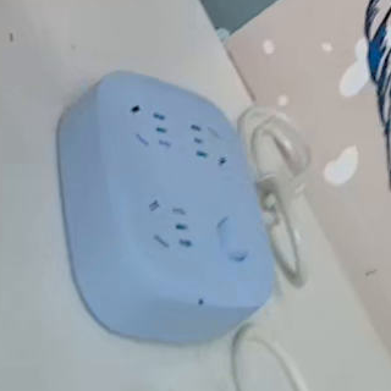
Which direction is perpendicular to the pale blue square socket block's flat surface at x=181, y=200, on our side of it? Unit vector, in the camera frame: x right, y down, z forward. (0.69, -0.47, -0.56)
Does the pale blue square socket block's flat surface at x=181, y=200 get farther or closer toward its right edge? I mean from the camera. Farther
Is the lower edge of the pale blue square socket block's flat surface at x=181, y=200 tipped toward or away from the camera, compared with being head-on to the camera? Toward
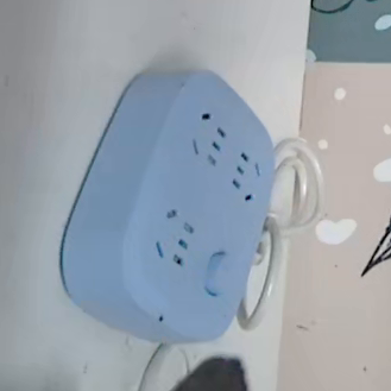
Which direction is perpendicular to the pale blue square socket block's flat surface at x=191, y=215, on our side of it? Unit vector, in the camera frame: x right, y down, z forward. (0.84, 0.05, -0.54)
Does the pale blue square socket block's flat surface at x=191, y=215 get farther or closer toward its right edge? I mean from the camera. Farther
